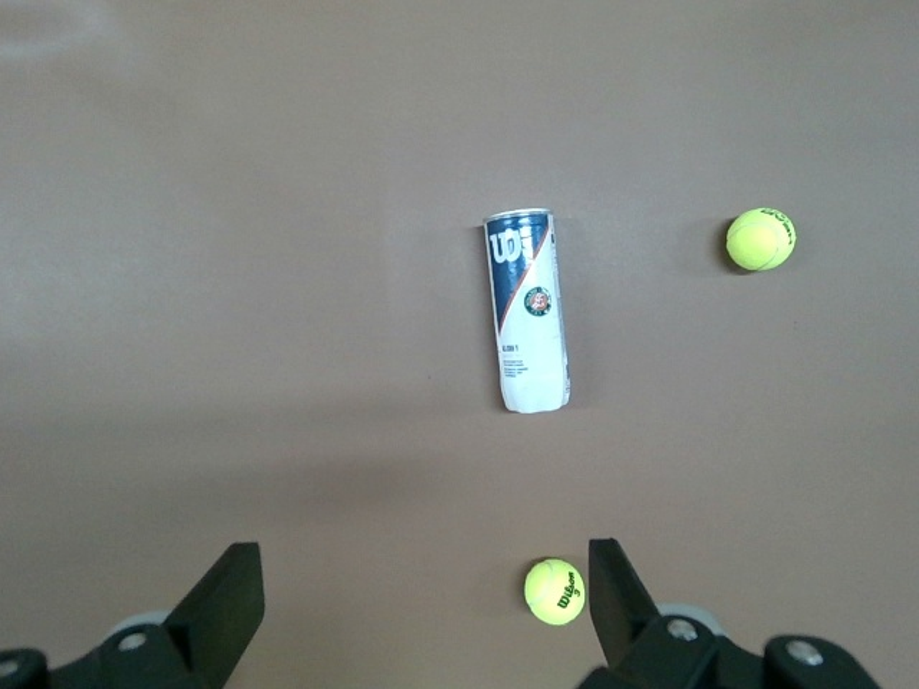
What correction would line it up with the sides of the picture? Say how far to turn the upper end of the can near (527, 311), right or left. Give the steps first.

Ends: upper (517, 210); lower (537, 412)
Result: Turn it right by 5°

